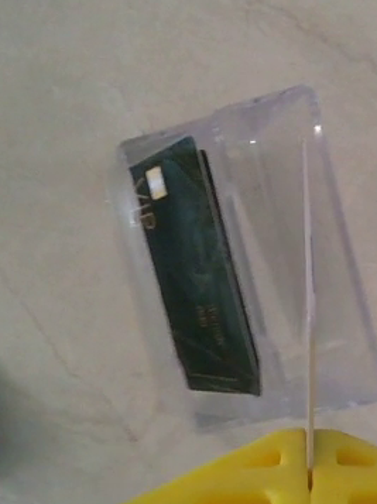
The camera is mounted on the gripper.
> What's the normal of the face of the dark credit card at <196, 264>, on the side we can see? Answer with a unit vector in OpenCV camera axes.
(-0.71, 0.16, -0.68)
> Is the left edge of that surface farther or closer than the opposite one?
Farther
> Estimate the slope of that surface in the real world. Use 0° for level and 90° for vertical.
41 deg
